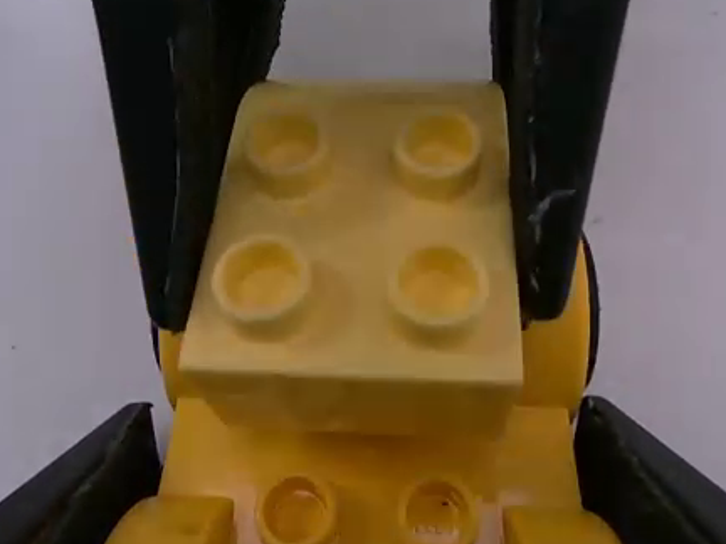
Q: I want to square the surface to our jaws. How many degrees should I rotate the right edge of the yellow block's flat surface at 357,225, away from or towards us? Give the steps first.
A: Normal (right, down, forward): x=-0.05, y=-0.42, z=-0.91
Line between the fingertips: x=1.00, y=-0.01, z=-0.01
Result: Turn it 2° away from us
